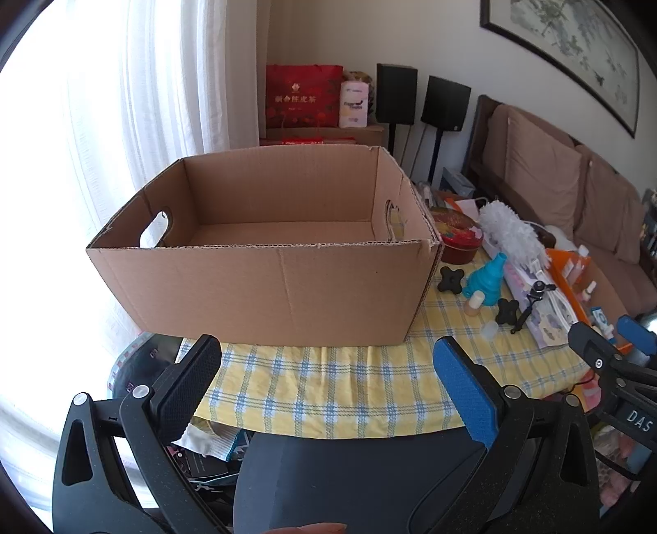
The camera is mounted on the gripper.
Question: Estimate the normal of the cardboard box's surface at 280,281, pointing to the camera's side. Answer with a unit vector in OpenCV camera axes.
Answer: (0.02, 0.70, -0.72)

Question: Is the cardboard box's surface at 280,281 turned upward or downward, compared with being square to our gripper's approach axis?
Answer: downward

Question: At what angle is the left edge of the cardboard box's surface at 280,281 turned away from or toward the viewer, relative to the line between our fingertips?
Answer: toward the viewer by 1°

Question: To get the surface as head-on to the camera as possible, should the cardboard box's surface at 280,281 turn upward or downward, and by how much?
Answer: turn it upward by 48°

